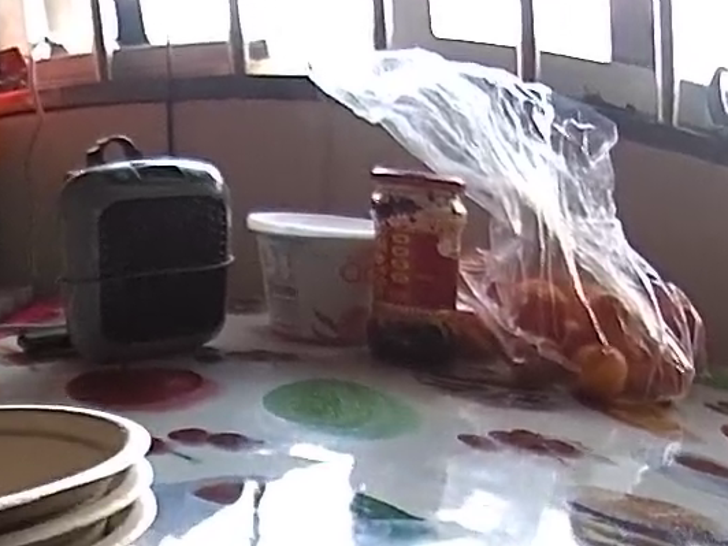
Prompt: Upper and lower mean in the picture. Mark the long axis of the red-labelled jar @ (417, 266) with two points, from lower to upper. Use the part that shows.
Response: (411, 363) and (419, 170)

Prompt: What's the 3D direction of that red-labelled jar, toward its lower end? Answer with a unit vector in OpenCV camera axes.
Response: x=-0.06, y=0.99, z=0.15

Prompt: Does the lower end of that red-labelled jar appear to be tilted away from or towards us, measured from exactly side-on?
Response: away

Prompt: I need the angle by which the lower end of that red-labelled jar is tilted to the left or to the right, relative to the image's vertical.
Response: 2° left

